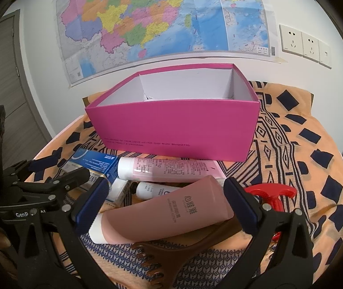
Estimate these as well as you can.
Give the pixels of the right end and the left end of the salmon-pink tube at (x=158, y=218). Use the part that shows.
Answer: (x=225, y=193) and (x=88, y=230)
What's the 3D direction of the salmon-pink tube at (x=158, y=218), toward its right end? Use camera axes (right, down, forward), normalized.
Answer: [0.94, -0.32, 0.10]
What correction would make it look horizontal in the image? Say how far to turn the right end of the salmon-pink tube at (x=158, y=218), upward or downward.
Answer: turn it 15 degrees downward
